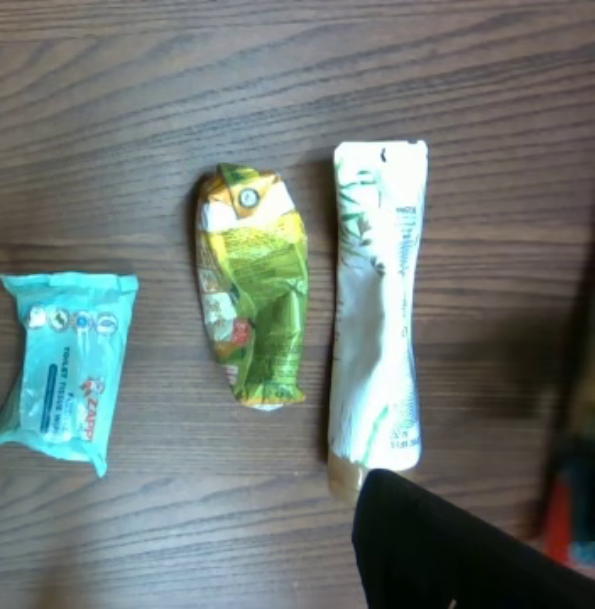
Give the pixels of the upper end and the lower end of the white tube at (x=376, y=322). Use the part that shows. (x=385, y=139) and (x=366, y=504)
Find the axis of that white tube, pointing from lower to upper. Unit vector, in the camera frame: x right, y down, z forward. x=0.02, y=-0.99, z=-0.16
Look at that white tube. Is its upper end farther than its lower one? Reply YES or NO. NO
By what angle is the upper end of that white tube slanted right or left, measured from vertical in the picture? Right by 3°
